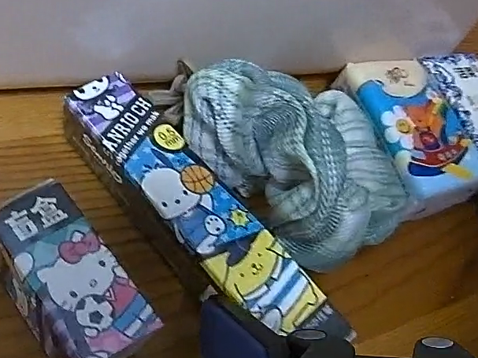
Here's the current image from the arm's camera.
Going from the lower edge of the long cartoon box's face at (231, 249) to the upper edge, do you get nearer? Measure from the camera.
no
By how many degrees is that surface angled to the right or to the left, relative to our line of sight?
20 deg to the right
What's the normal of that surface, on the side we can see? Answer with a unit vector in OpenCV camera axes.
(0.32, -0.48, -0.82)
